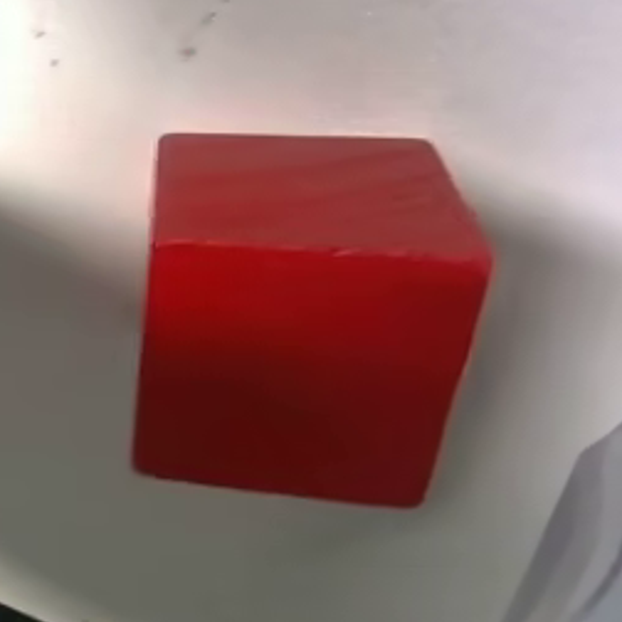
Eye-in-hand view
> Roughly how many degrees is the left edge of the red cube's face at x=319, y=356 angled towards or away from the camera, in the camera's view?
Towards the camera by 6 deg.
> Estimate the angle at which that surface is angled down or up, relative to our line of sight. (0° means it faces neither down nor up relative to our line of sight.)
Down by 29 deg.
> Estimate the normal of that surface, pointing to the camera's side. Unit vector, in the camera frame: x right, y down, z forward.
x=0.09, y=0.44, z=-0.90
